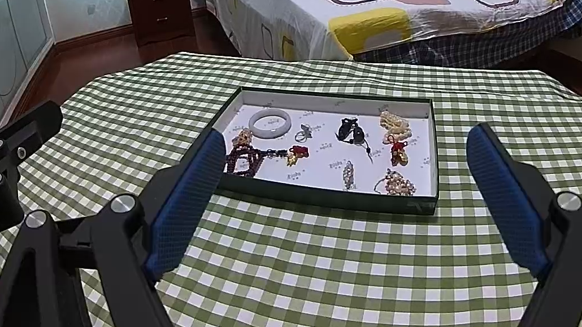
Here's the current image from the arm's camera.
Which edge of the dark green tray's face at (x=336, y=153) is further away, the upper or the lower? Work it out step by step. Normal (right, down, forward): (-0.11, -0.73, -0.68)
Result: upper
